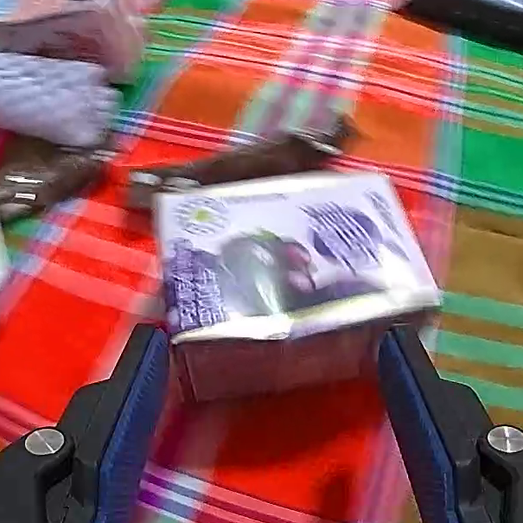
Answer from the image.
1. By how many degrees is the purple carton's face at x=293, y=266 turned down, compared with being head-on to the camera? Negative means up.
-33
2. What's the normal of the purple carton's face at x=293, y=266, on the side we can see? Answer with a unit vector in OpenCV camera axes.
[0.02, -0.55, -0.83]
